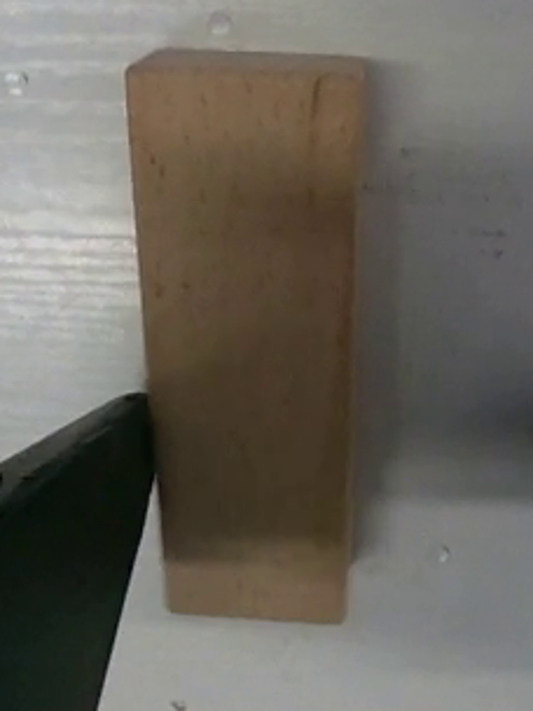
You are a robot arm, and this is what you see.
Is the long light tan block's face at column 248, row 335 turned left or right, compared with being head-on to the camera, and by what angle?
12 degrees left
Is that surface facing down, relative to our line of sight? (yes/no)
Yes
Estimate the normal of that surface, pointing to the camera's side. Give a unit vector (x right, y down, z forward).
[-0.17, 0.47, -0.87]
